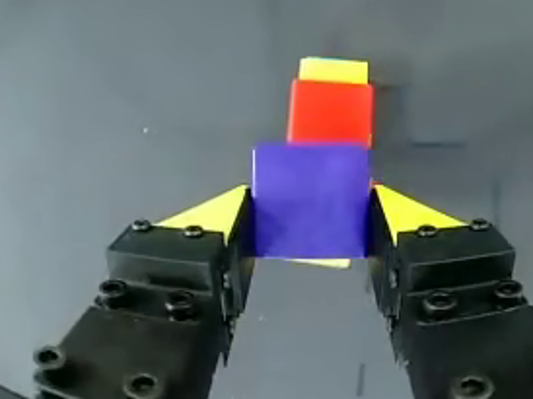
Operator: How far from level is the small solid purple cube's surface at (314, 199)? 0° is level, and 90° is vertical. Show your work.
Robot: Normal (right, down, forward): [-0.15, 0.18, -0.97]
Up: [-0.20, 0.13, -0.97]
Result: 4°
